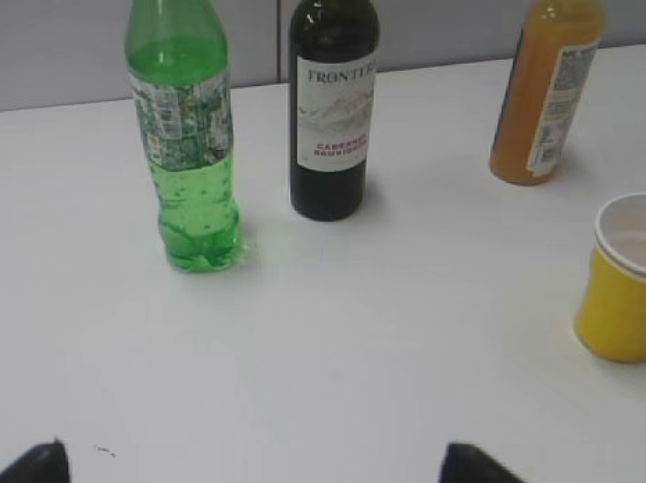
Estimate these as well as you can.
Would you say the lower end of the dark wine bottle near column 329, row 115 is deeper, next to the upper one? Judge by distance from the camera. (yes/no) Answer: yes
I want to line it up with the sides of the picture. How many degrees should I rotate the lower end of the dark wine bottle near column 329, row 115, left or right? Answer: turn it right by 2 deg
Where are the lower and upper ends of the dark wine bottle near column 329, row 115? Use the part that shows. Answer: column 325, row 219 and column 332, row 0
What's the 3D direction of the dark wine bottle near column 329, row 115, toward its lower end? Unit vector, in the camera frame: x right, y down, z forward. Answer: (-0.01, 0.70, 0.71)
